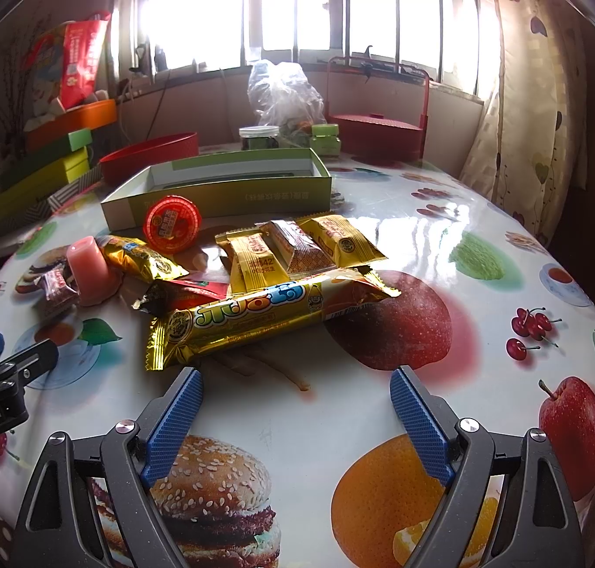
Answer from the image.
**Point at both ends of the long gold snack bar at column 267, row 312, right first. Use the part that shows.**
column 395, row 276 and column 140, row 348

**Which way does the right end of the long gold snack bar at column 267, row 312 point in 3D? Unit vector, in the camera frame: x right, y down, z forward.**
x=0.94, y=-0.25, z=0.24

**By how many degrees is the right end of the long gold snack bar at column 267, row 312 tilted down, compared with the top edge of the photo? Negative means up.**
-16

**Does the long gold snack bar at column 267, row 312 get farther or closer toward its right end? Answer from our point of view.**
Farther.

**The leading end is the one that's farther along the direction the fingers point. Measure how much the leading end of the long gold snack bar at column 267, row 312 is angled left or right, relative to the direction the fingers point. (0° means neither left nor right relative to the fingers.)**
73° right.

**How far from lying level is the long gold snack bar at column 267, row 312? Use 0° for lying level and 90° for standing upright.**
2°.

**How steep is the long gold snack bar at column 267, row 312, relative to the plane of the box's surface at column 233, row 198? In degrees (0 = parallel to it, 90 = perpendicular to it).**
16°.

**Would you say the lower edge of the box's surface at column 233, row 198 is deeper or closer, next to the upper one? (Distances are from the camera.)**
Deeper.

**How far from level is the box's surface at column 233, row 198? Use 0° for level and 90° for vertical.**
90°.

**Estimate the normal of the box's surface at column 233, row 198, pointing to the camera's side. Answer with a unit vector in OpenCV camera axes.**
x=0.08, y=0.64, z=-0.77

